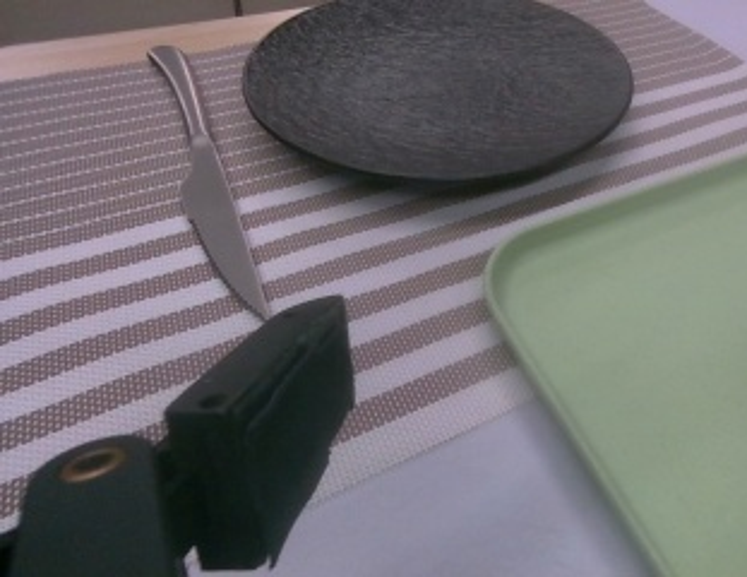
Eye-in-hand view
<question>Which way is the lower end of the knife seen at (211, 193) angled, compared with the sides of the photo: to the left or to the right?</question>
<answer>right</answer>
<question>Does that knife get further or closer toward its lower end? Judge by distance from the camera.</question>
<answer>closer</answer>
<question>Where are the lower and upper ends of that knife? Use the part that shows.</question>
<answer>(247, 323) and (171, 45)</answer>
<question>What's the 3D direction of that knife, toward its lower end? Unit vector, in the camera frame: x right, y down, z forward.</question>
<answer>(0.32, 0.71, -0.63)</answer>
